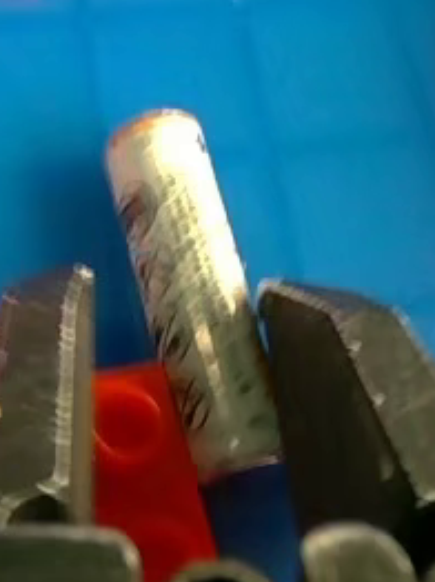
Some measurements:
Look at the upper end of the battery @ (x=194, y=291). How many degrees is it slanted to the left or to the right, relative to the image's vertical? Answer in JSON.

{"direction": "left", "degrees": 16}

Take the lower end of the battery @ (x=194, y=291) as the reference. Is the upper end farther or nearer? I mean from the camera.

Farther.

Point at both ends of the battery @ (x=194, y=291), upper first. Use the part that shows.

(x=144, y=114) and (x=245, y=470)

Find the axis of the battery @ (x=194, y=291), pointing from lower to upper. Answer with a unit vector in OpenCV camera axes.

(-0.26, -0.90, 0.35)

